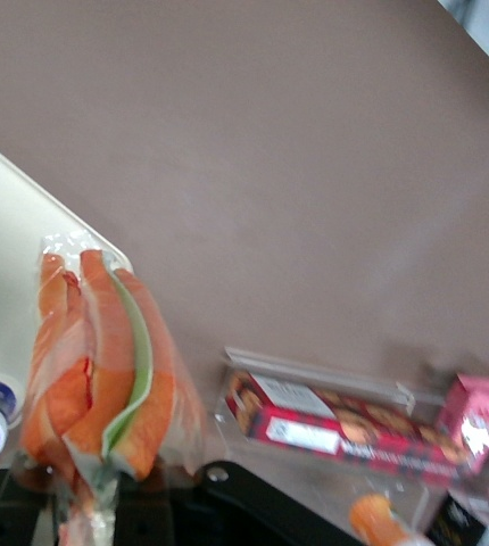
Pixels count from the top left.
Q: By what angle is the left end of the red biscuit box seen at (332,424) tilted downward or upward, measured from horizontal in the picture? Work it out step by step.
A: Ends: left (225,394); right (466,463)
Result: up by 16 degrees
